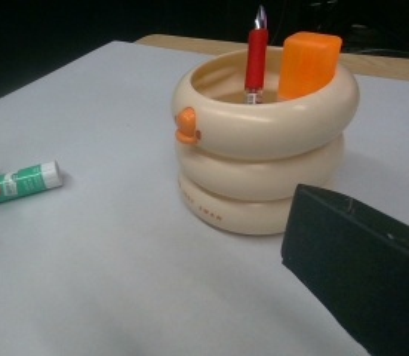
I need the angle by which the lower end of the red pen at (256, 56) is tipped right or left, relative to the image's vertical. 6 deg left
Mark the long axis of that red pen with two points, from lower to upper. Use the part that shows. (252, 103) and (262, 6)
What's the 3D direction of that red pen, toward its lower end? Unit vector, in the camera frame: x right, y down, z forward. [-0.10, 1.00, 0.02]
